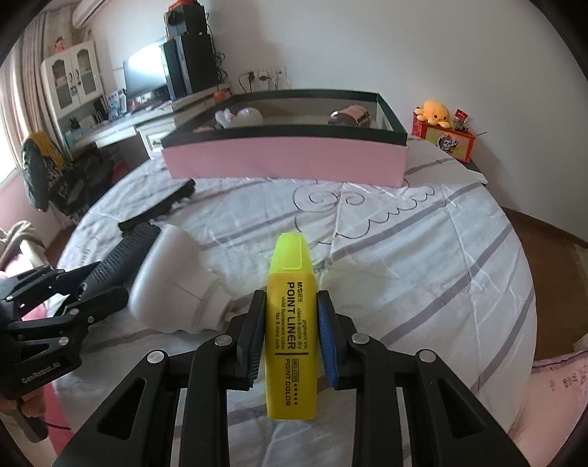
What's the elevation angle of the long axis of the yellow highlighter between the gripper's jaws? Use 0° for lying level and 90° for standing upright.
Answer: 13°
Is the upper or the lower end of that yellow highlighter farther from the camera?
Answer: the upper end
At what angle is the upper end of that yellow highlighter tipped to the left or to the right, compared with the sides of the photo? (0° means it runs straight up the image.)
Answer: to the left by 1°
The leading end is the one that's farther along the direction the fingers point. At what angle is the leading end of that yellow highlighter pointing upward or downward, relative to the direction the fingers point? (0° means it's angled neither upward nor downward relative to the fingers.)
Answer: upward by 44°
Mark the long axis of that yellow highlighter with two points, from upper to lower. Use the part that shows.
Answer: column 288, row 231 and column 291, row 420
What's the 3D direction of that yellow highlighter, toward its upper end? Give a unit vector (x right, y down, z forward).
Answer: (-0.02, -0.84, 0.54)
